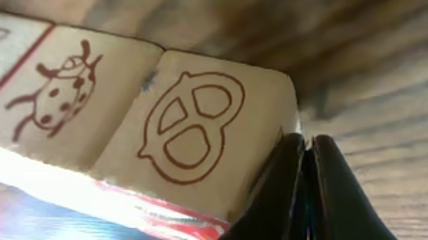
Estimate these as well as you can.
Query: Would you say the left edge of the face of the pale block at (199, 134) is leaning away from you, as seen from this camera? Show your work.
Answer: Normal (right, down, forward): x=-0.24, y=-0.40, z=-0.88
Result: yes
